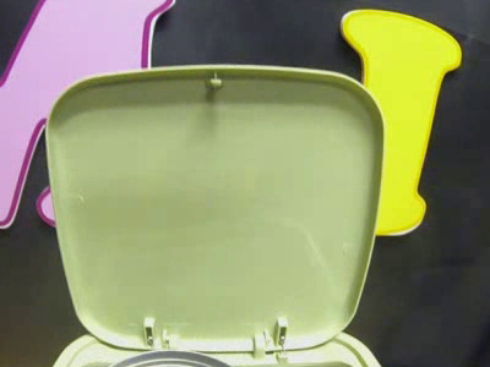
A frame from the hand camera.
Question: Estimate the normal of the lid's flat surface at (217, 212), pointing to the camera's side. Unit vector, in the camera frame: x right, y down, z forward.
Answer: (0.09, 0.18, -0.98)

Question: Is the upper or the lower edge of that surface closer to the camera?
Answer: upper

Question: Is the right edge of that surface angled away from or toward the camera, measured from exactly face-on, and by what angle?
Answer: away by 2 degrees

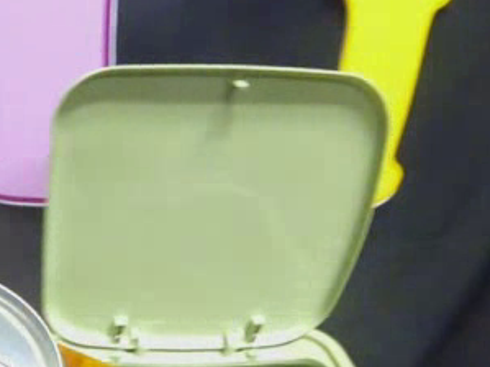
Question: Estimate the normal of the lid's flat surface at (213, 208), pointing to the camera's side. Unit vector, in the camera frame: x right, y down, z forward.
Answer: (0.26, 0.35, -0.90)

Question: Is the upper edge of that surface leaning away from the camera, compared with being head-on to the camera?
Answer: no

